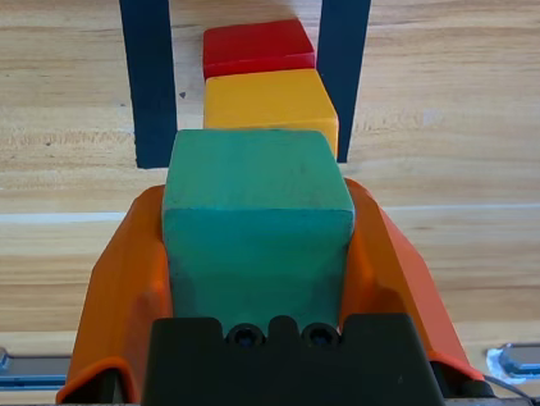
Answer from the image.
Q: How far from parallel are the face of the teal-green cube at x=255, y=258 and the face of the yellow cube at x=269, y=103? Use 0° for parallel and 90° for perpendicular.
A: 81°.
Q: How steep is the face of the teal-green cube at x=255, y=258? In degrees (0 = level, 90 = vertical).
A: 4°.
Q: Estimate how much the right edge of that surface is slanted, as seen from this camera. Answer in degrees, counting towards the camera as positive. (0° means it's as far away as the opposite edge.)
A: -3
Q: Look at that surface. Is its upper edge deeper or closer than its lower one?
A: Closer.
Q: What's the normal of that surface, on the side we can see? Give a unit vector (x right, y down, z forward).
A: (0.07, 0.54, -0.84)
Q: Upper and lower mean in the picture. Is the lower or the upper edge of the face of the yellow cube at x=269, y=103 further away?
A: The upper edge.
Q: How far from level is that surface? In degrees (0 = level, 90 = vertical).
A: 85°.
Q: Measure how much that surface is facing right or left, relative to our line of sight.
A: Left by 4°.
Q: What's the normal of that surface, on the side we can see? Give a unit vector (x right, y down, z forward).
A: (-0.03, -0.75, -0.67)
